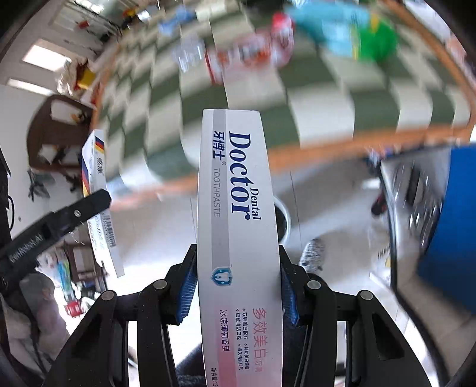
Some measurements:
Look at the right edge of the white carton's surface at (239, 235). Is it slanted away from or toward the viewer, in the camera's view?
Away.
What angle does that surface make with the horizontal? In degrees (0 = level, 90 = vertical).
33 degrees.
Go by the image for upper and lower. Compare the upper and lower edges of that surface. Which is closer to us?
Lower.
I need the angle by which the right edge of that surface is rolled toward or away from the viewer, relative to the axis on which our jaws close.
Away by 7 degrees.
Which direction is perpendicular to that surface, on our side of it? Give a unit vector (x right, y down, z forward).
[0.13, -0.39, -0.91]
